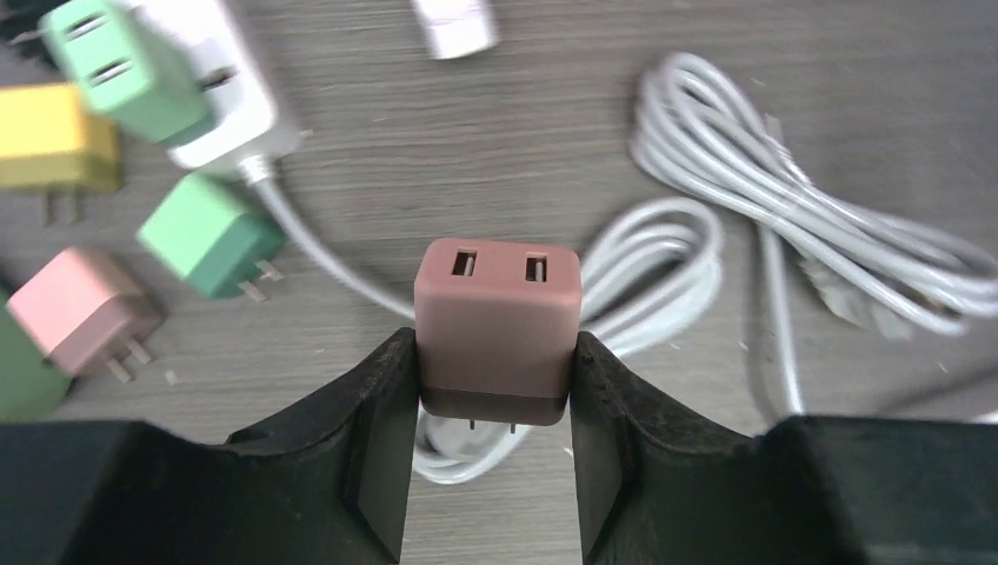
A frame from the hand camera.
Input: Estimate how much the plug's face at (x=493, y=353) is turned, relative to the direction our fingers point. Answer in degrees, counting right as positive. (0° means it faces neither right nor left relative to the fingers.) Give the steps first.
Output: Normal (right, down, forward): [-0.08, 0.51, -0.86]
Fingers: [0.00, -0.76, 0.65]
Result: -5
